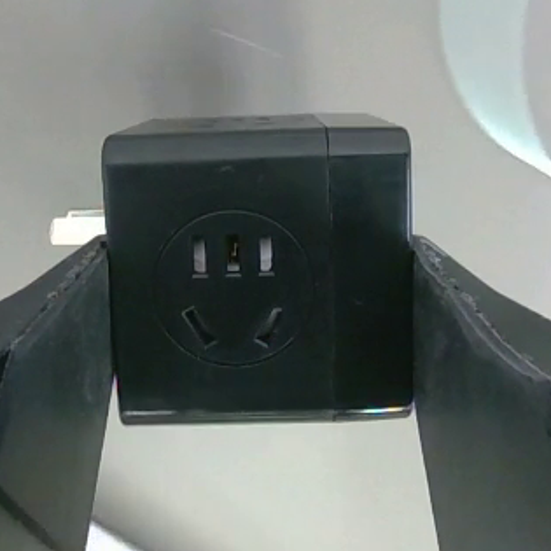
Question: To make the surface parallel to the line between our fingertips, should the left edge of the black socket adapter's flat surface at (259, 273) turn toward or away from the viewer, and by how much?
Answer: turn it 2° away from the viewer

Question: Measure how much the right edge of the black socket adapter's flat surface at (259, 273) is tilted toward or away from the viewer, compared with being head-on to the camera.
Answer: 1° away from the viewer

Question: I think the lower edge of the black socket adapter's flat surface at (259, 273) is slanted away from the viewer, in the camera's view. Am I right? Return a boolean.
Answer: true

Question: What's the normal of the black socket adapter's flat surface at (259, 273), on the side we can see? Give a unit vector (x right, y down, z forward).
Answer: (0.04, 0.24, -0.97)

